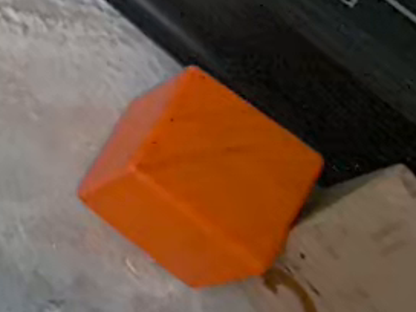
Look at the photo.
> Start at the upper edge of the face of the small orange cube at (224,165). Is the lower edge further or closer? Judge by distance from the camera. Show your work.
Normal (right, down, forward): x=0.40, y=-0.25, z=-0.88
Result: Closer
